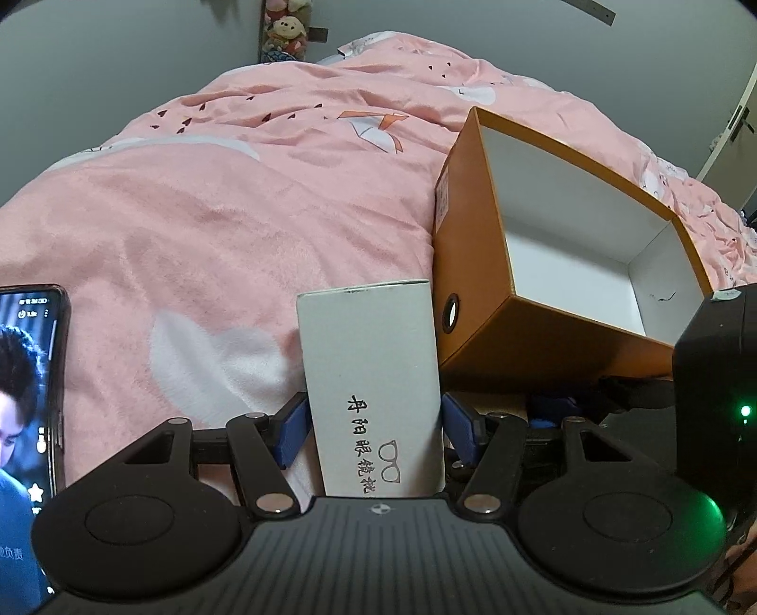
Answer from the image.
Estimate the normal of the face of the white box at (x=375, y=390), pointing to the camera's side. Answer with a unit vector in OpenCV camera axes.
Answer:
(-0.02, -0.01, -1.00)
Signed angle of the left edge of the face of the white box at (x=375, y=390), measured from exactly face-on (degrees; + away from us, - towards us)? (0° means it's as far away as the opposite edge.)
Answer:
2
